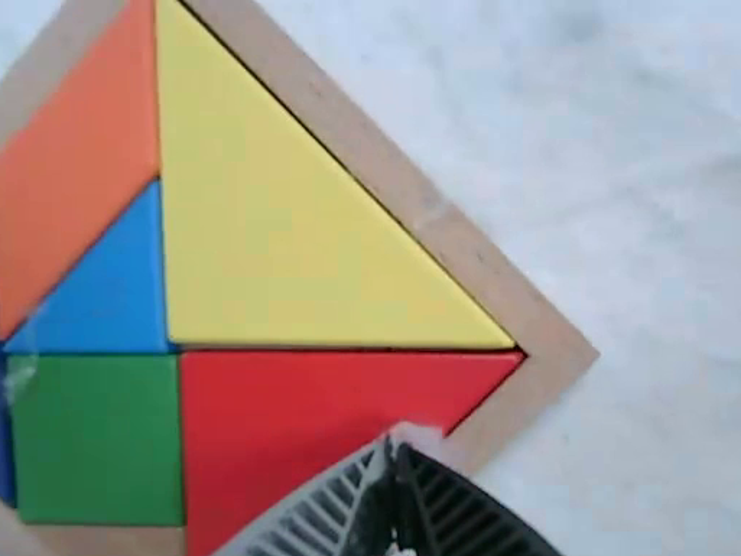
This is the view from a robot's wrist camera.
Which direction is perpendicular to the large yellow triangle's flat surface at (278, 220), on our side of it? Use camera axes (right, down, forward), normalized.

(-0.18, -0.02, -0.98)

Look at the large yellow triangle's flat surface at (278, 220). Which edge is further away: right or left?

left

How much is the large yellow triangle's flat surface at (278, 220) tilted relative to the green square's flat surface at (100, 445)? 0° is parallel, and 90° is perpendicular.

1°

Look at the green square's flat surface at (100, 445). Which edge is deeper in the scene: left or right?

left

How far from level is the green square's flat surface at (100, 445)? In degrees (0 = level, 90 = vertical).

2°

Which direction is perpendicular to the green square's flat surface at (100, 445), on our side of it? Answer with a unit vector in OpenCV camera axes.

(-0.17, 0.00, -0.99)

